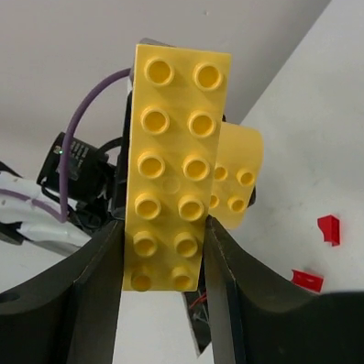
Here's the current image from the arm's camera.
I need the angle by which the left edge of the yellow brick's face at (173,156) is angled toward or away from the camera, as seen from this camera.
4 degrees toward the camera

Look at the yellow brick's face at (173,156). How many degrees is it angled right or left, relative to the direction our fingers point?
6 degrees right

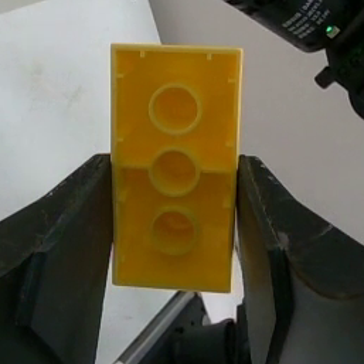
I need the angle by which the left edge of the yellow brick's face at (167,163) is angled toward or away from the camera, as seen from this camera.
7 degrees away from the camera

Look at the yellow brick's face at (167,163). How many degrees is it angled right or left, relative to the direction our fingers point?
4 degrees left

